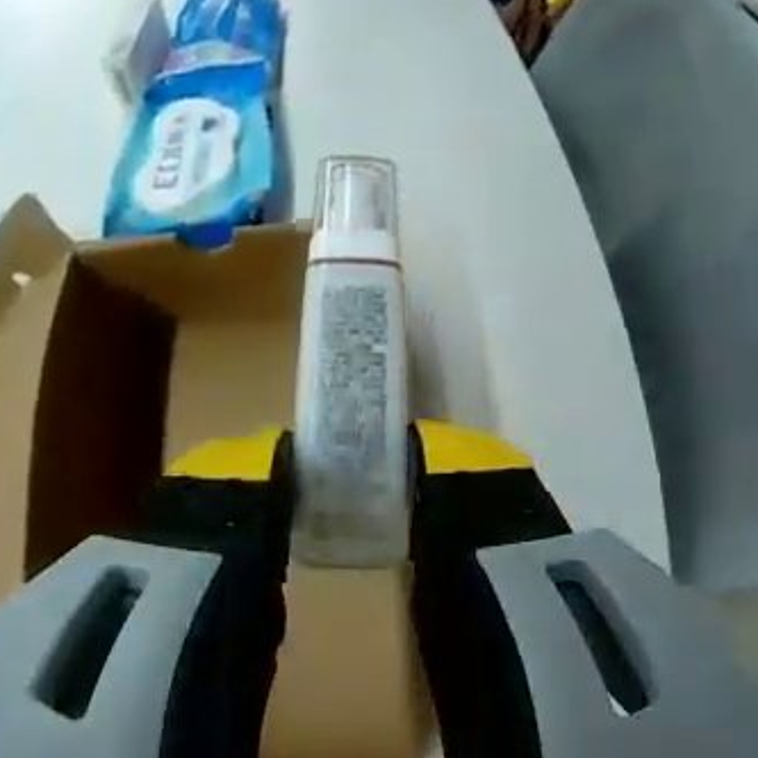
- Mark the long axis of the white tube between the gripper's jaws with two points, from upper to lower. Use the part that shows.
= [358, 158] and [347, 565]
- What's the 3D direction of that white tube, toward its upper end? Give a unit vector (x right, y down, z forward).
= (0.00, -0.96, 0.29)
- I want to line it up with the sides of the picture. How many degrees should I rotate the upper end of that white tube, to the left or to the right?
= Turn it 1 degree to the left.
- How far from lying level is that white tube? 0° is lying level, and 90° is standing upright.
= 1 degree.
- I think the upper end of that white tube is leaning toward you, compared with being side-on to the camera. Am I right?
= No.
